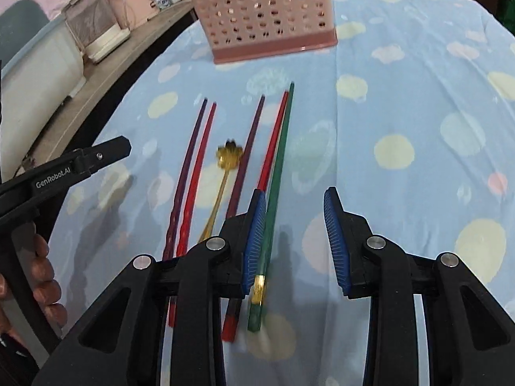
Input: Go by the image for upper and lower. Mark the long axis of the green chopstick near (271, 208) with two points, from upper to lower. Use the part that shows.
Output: (292, 82) and (253, 332)
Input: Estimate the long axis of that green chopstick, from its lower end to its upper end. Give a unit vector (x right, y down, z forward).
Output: (0.18, -0.88, 0.44)
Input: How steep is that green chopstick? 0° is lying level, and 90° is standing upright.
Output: 1°
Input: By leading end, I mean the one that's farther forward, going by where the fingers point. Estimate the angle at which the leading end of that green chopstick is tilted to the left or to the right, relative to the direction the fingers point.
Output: 7° to the right
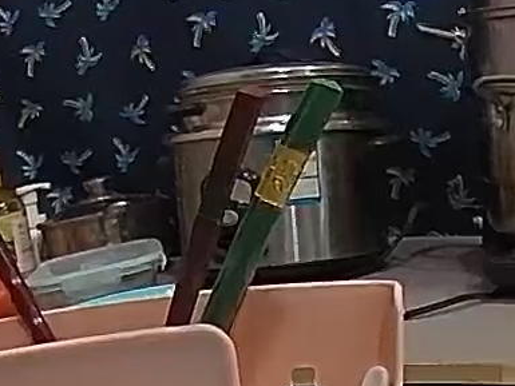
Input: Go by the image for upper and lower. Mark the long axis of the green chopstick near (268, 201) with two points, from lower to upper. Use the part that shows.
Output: (212, 325) and (329, 81)
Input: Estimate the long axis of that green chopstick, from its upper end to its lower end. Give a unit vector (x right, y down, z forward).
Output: (-0.38, 0.92, 0.12)
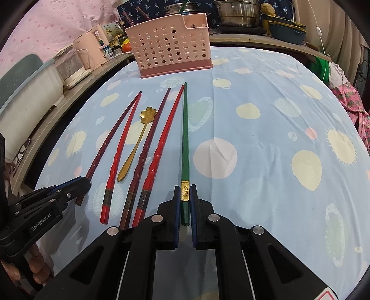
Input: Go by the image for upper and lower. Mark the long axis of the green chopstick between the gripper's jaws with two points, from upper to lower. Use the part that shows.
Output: (185, 82) and (185, 226)
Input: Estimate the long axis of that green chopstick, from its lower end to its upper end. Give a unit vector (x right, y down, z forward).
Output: (0.00, -0.77, 0.63)
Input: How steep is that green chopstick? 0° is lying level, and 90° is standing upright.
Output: 2°
